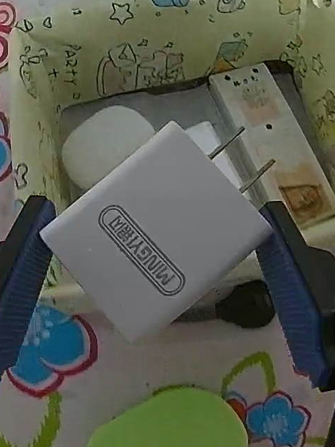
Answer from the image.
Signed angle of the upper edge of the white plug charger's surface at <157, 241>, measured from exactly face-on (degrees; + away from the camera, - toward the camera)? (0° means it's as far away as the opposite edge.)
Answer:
0
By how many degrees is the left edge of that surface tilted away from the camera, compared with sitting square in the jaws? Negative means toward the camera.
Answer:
1
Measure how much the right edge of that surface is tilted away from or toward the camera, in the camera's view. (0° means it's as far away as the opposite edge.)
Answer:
Away by 1°
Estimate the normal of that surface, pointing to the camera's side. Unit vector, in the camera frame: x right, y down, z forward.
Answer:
[0.04, -0.05, -1.00]
